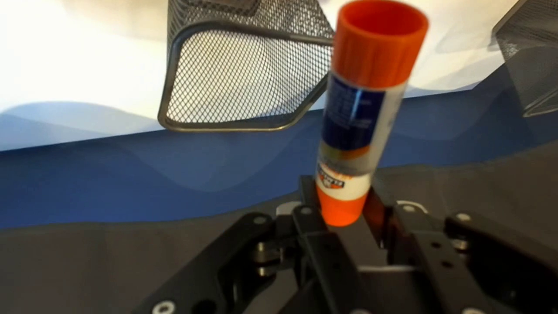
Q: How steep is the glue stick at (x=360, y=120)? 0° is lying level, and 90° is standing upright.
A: 22 deg
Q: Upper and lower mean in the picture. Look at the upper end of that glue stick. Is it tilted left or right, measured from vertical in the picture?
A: right
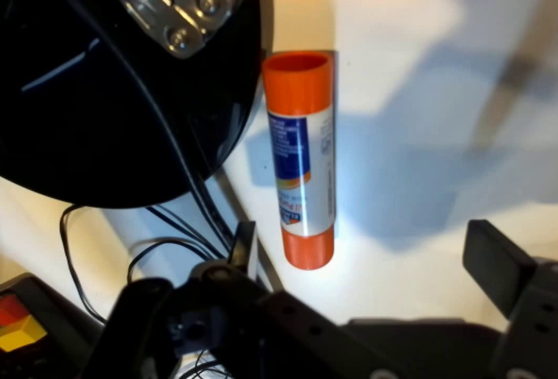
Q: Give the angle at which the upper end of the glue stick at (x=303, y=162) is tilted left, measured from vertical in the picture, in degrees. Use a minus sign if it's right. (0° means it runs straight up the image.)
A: 5
